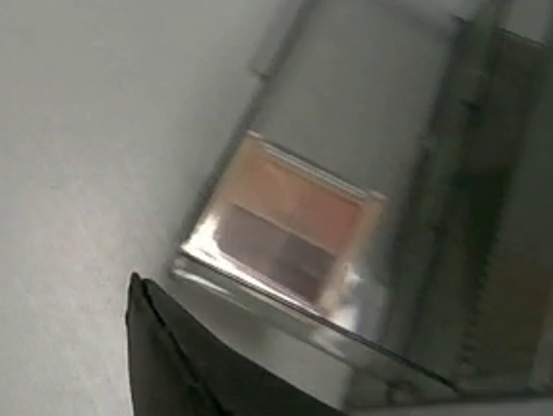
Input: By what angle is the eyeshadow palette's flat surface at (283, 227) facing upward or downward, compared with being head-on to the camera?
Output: up by 16 deg
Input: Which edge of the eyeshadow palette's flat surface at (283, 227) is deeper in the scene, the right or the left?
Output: right
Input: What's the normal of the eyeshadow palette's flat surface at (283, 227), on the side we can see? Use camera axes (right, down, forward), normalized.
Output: [0.28, -0.28, -0.92]
